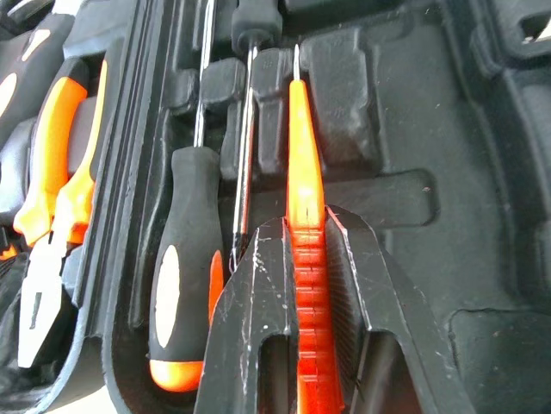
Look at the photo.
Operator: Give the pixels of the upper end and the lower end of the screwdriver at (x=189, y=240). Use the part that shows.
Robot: (x=203, y=100) and (x=176, y=391)
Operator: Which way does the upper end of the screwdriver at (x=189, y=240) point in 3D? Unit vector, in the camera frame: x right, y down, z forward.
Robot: (0.00, -0.94, 0.35)
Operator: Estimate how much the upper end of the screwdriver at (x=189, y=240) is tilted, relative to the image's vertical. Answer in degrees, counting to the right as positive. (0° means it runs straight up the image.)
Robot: 5
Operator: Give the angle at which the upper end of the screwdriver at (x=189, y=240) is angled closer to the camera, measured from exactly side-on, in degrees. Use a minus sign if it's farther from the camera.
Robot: -17
